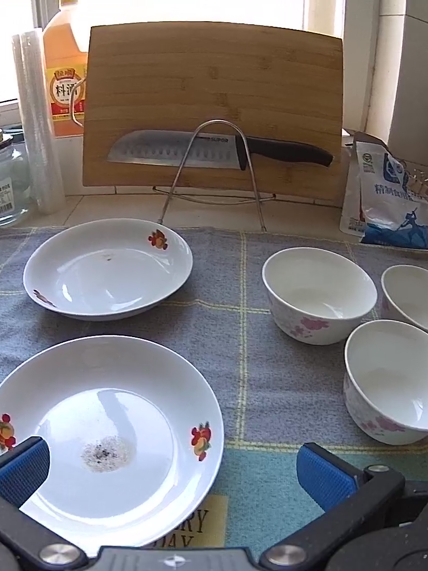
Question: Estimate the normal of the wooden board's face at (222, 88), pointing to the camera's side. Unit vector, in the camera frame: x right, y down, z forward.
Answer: [-0.01, 0.24, -0.97]

